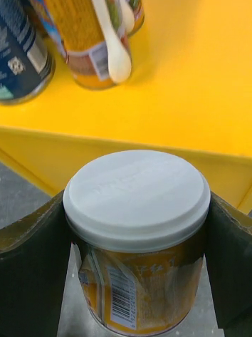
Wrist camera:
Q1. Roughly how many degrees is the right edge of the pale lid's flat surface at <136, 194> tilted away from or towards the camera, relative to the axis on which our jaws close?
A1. 1 deg towards

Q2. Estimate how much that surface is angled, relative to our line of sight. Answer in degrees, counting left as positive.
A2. 2

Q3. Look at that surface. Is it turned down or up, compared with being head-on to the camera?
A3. up

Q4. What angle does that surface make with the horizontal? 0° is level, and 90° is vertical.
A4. 32 deg

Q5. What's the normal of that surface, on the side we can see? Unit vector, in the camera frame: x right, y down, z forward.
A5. (-0.05, -0.82, -0.57)

